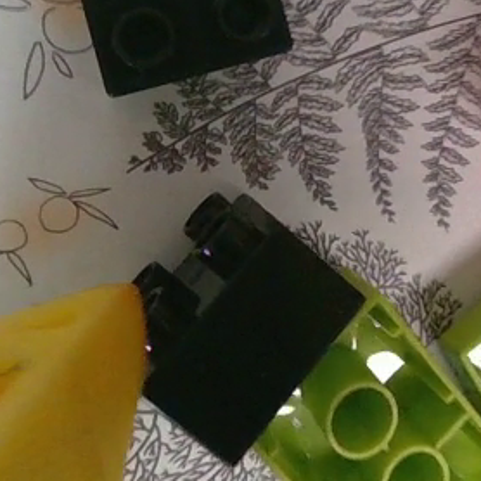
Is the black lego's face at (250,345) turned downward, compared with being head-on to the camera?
Yep
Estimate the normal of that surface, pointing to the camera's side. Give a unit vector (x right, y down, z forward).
x=0.11, y=0.20, z=-0.97
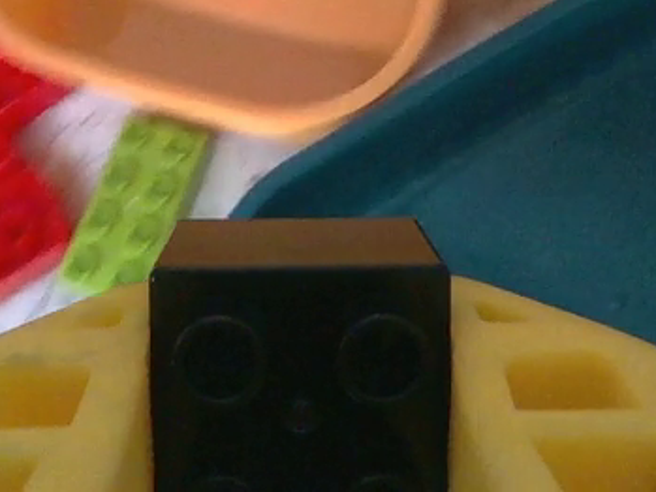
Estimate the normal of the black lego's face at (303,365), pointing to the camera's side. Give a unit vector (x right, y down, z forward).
x=0.05, y=0.22, z=-0.97
